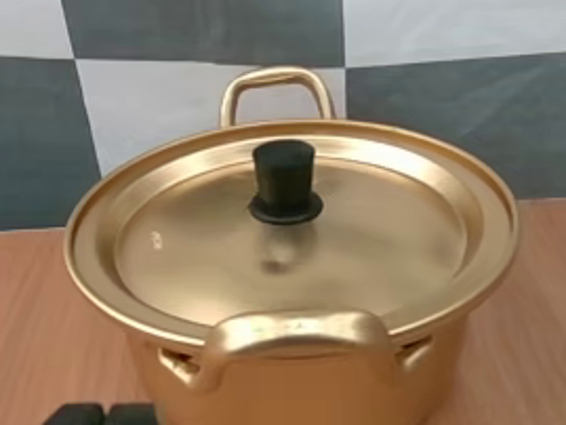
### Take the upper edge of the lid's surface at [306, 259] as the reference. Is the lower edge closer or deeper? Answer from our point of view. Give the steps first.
Normal (right, down, forward): x=-0.04, y=-0.88, z=-0.48
Result: Closer.

